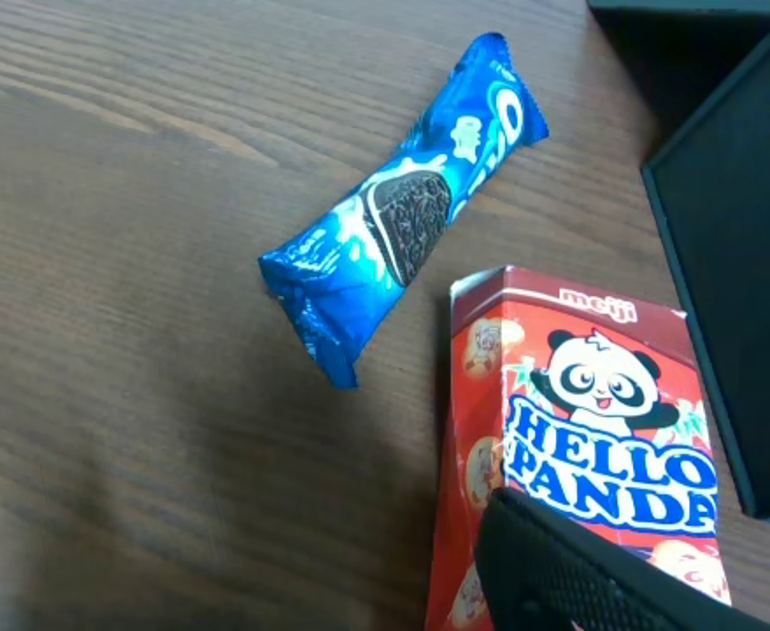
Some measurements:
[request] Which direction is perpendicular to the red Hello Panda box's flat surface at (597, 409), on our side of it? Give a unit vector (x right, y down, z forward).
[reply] x=0.24, y=-0.55, z=-0.80
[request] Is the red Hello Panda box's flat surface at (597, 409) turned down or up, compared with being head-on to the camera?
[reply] up
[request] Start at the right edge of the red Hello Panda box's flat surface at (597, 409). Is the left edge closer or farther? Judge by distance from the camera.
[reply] closer
